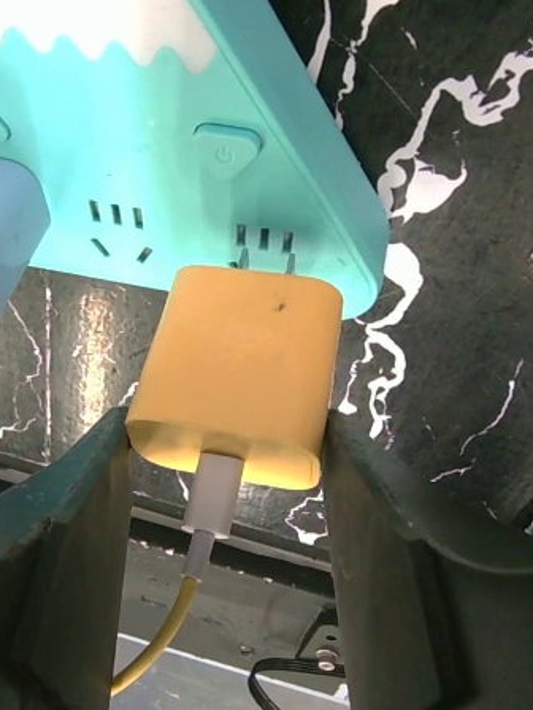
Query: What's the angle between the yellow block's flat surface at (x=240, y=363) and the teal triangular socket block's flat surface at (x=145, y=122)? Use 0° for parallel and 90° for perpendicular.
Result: 79°
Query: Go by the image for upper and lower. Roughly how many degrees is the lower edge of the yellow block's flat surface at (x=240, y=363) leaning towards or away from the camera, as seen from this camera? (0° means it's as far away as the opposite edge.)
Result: 27° towards
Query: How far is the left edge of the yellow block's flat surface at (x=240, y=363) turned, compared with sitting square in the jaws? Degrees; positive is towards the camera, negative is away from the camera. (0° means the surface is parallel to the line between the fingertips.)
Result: -3
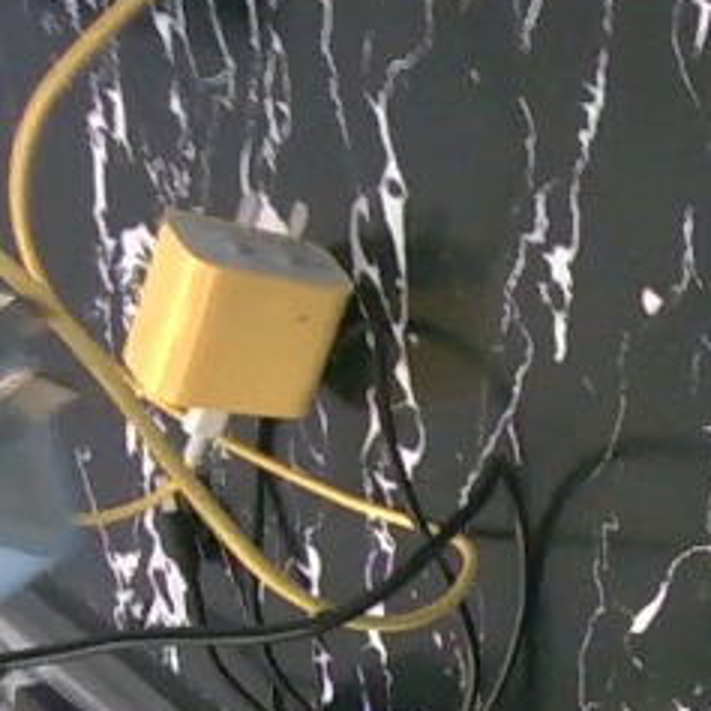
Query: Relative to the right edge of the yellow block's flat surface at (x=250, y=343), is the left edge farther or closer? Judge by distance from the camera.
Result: closer
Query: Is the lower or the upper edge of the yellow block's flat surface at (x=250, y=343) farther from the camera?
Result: lower
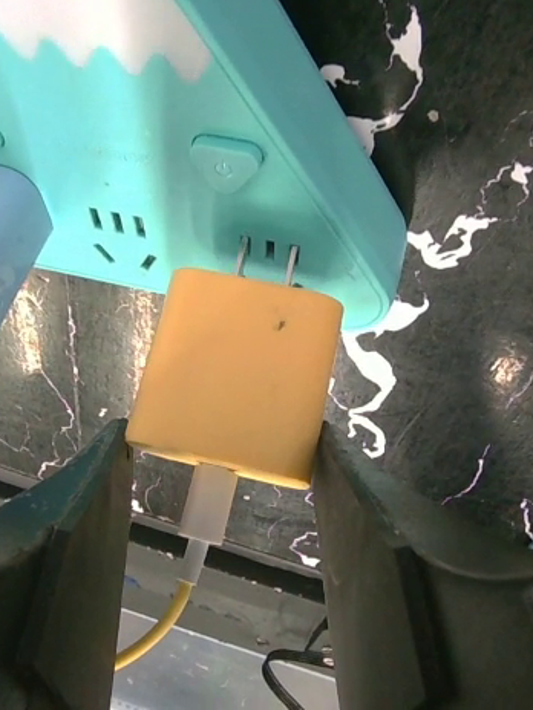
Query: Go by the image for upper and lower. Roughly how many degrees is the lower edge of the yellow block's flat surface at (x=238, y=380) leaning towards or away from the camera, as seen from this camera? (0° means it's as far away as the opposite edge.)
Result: 12° towards
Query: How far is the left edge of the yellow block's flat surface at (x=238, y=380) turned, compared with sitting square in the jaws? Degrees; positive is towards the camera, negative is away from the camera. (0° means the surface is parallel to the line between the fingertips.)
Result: -3
